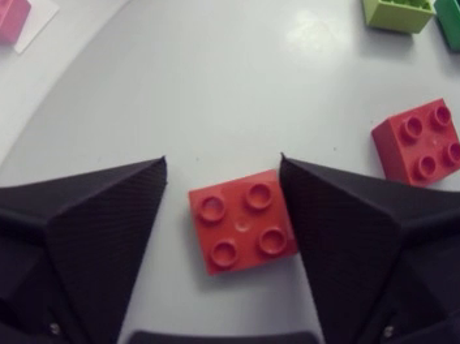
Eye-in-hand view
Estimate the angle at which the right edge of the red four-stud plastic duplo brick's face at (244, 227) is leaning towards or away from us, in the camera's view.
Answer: 0°
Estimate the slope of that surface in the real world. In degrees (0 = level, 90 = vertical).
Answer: 3°
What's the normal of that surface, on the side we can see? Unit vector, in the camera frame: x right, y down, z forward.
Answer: x=-0.04, y=-0.16, z=-0.99
